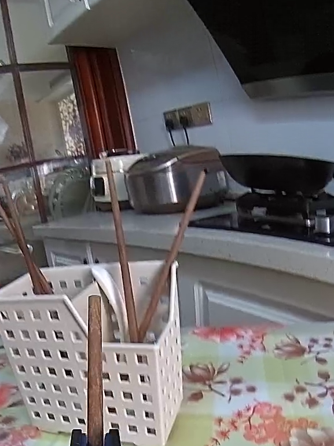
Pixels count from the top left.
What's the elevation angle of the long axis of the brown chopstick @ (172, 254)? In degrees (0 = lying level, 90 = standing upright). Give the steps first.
Ends: lower (138, 339); upper (204, 170)
Axis, upper to lower (right, down, forward): x=-0.36, y=0.91, z=-0.20
Up: x=-0.11, y=-0.98, z=-0.15
Result: 56 degrees
